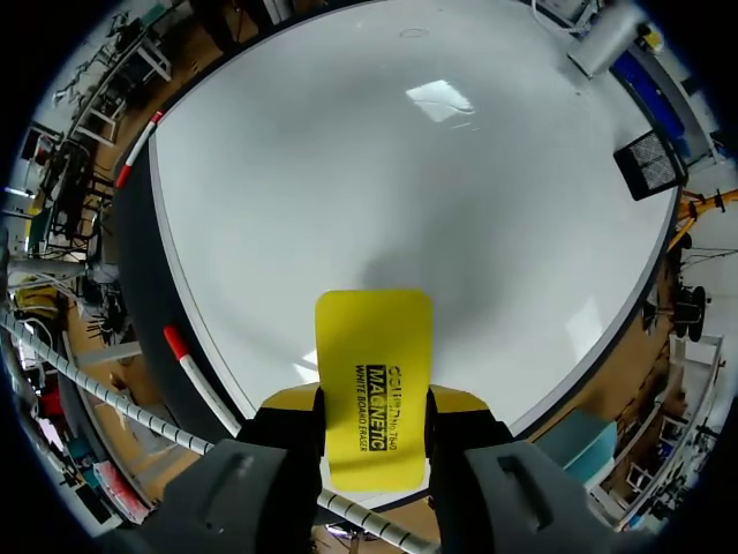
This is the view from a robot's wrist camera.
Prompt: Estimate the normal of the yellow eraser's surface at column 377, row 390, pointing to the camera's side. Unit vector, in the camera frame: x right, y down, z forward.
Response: (-0.03, -0.10, -0.99)

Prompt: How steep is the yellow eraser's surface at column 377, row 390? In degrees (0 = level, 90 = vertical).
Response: 4 degrees.

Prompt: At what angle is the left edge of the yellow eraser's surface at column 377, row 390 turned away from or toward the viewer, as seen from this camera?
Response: 0 degrees.

